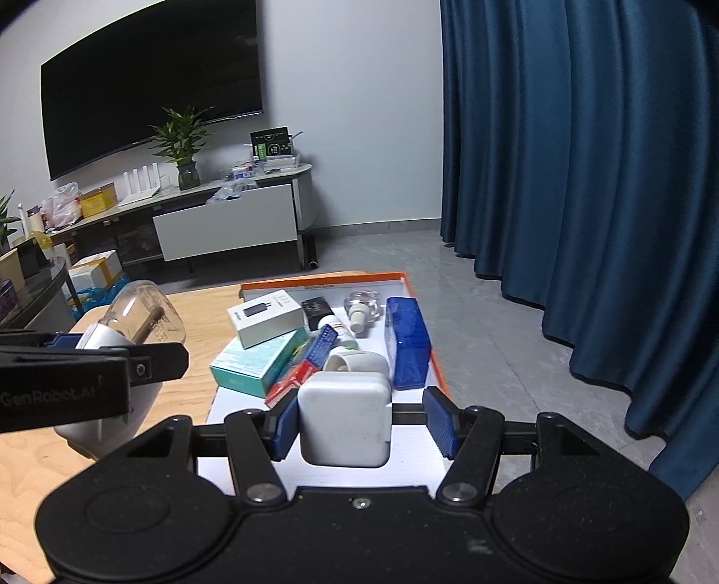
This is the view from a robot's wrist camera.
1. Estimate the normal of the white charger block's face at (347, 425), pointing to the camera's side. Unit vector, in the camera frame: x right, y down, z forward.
[-0.05, -0.06, -1.00]
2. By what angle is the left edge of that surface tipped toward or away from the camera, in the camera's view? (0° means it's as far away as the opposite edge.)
5° away
